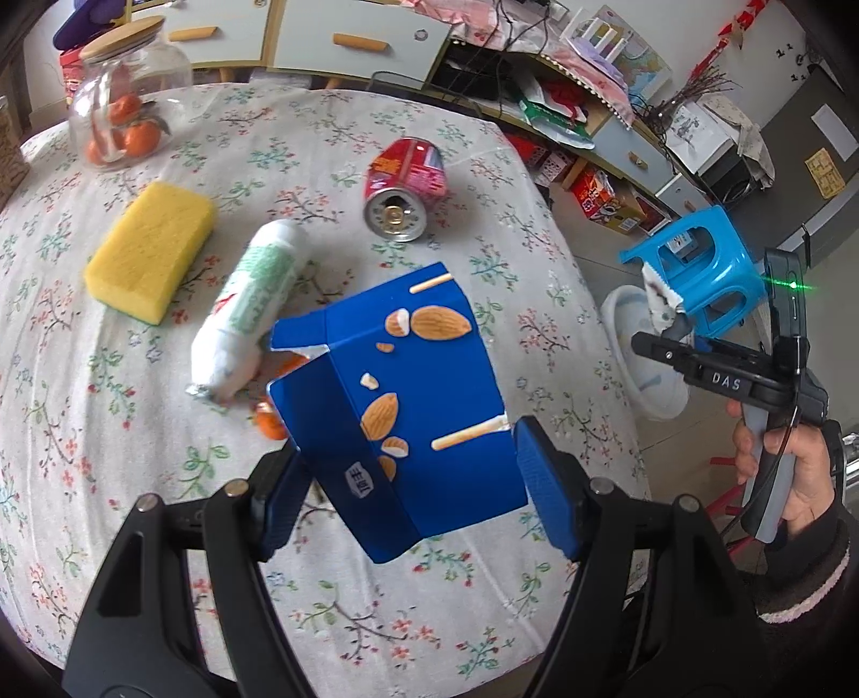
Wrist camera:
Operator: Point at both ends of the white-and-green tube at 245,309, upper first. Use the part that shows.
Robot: 295,221 and 205,401
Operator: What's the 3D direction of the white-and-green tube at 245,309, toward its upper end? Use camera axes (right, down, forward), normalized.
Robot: [0.20, -0.88, 0.43]
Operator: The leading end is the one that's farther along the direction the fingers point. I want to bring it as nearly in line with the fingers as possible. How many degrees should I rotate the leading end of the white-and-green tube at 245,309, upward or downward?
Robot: turn it 47° down
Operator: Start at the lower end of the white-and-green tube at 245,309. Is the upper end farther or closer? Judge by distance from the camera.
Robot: farther
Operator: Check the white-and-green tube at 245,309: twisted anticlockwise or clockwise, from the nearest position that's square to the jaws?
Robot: clockwise
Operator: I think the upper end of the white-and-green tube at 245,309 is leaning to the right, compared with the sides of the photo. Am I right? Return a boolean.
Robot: true
